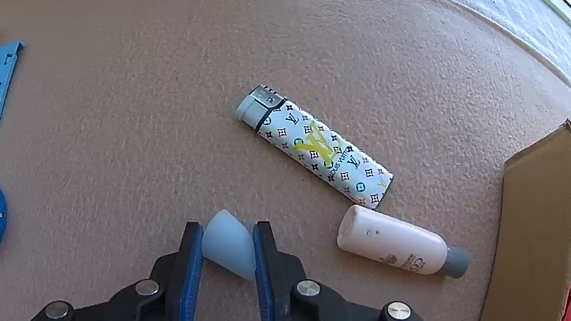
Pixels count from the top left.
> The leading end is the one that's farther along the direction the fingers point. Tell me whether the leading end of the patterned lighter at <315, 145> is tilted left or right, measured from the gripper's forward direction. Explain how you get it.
Ends: left <245, 95>; right <382, 197>
Axis, right to left (right, down, forward): (-0.80, -0.60, 0.10)
Fingers: (-0.19, -0.28, 0.94)
Result: left
